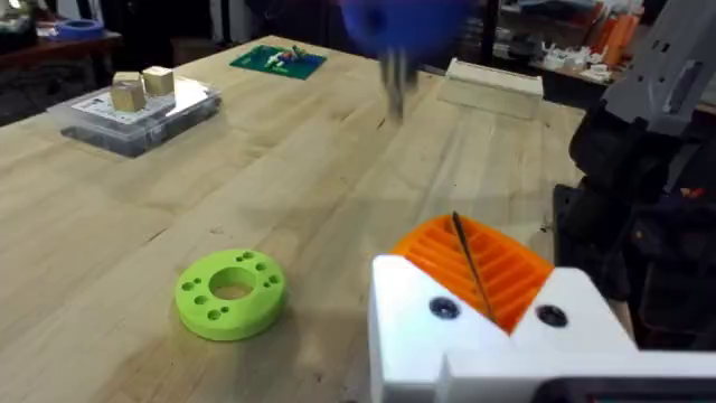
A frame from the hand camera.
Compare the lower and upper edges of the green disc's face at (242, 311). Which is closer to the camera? Lower.
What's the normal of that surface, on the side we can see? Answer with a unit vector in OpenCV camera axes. (0.13, -0.81, -0.57)
